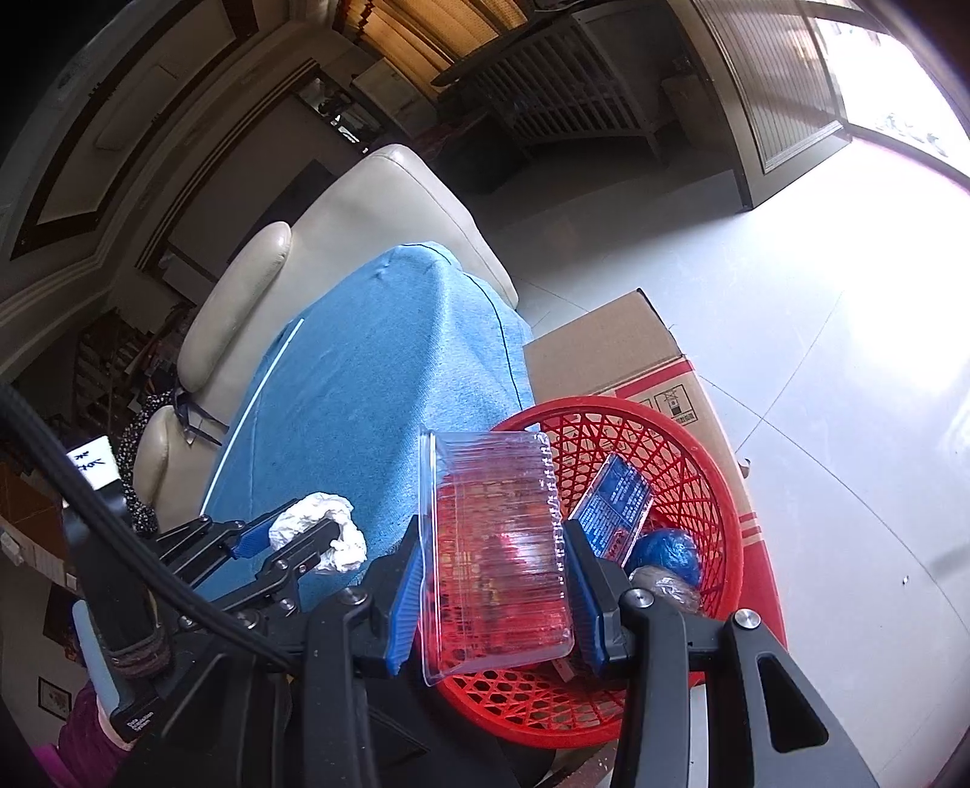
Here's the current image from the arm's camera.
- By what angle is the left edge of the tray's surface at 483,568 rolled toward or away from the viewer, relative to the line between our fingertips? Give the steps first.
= Normal (right, down, forward): x=-0.01, y=-0.54, z=-0.84
Line between the fingertips: x=1.00, y=0.00, z=-0.01
Result: 0°
